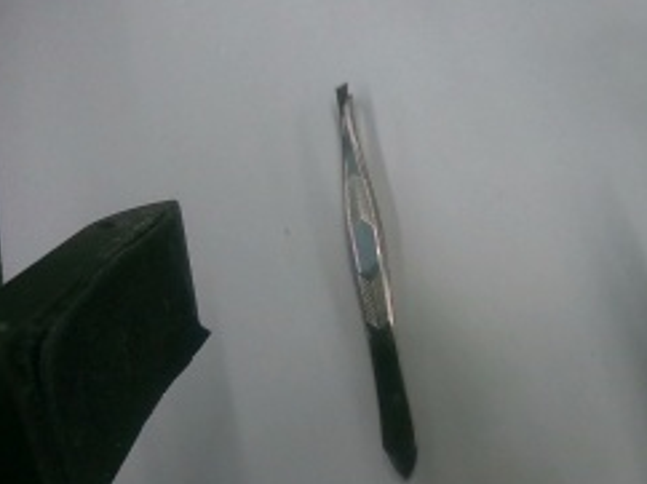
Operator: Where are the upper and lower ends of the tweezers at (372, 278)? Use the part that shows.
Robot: (338, 87) and (407, 477)
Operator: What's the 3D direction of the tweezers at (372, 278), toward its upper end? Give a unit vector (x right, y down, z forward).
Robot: x=-0.14, y=-0.93, z=0.34
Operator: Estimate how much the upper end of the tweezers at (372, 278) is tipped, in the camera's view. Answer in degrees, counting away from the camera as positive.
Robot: 18
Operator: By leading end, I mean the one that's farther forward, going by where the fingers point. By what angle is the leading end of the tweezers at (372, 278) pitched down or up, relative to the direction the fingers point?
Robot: 53° up
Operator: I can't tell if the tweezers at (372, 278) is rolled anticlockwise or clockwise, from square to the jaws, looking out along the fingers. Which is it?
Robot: Anticlockwise
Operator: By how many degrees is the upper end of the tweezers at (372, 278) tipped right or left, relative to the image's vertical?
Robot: 10° left
